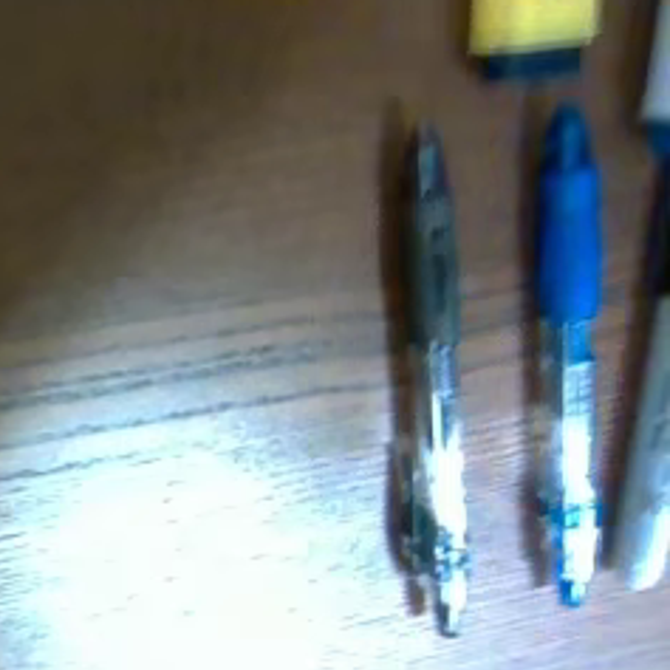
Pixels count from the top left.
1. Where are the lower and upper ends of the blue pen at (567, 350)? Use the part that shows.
(569, 605) and (565, 105)
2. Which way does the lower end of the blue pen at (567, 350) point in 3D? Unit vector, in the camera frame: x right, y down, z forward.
(0.04, 0.92, 0.40)
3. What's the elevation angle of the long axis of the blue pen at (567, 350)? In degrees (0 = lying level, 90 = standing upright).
2 deg.
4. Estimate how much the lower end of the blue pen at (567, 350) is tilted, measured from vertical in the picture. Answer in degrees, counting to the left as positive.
0
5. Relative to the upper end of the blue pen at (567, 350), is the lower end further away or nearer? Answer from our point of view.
Further away.
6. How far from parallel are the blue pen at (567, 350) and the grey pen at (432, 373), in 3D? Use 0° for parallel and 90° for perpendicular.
2 deg.
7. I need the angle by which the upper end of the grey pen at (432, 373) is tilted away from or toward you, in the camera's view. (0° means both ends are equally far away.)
Toward by 26 deg.
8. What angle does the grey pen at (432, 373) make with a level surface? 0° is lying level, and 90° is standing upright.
2 deg.
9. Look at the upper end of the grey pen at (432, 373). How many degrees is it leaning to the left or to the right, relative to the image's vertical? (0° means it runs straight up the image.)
Left by 1 deg.
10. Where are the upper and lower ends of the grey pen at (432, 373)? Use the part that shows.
(429, 127) and (435, 631)
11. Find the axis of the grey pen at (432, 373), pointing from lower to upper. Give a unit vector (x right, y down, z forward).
(-0.01, -0.92, -0.38)
